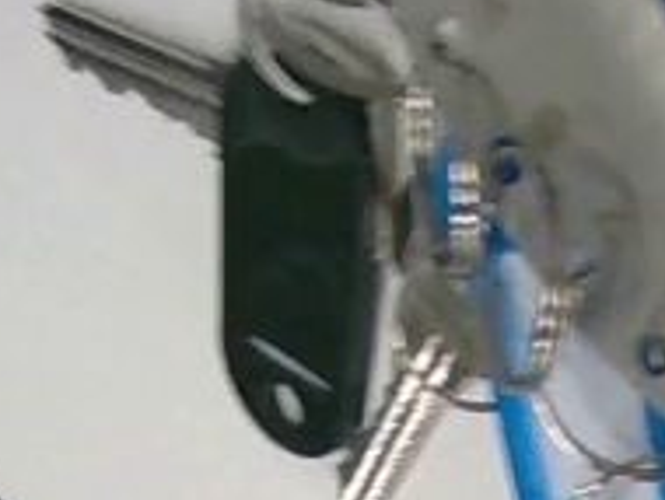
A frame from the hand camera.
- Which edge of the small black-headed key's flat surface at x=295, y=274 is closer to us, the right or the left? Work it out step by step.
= Normal (right, down, forward): x=-0.71, y=0.18, z=-0.69
Result: right
